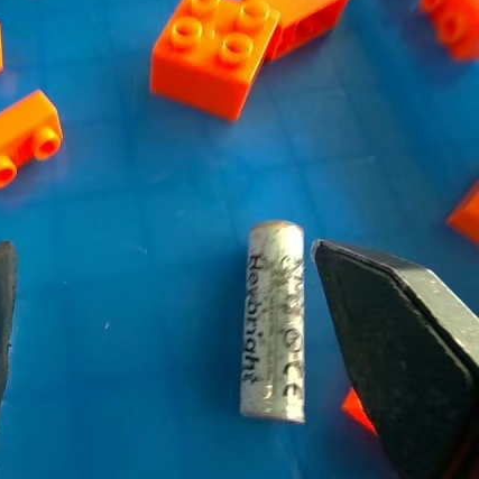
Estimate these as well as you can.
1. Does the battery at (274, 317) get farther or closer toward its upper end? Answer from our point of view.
Farther
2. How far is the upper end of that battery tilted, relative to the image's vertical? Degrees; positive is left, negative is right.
-2
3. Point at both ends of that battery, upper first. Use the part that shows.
(276, 221) and (270, 420)
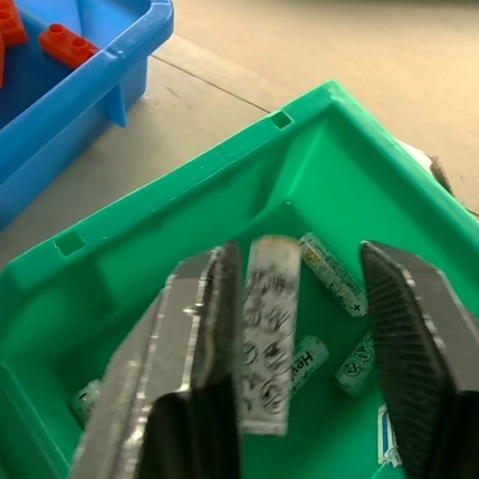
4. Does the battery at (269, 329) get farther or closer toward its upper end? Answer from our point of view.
Farther
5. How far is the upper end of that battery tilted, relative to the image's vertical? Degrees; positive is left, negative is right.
-2
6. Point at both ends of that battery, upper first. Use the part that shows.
(272, 234) and (265, 435)
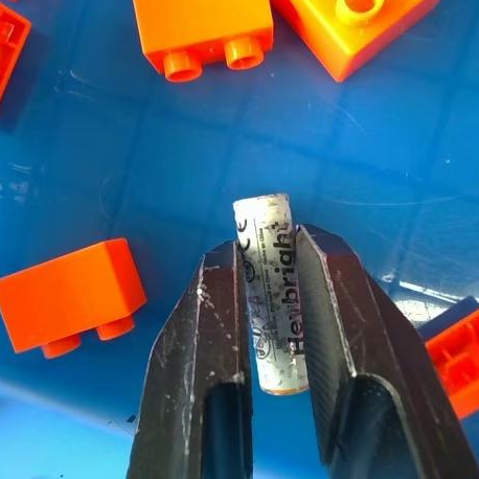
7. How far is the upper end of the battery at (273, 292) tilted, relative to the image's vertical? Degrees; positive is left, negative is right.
8
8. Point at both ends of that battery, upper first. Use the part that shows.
(260, 196) and (286, 394)
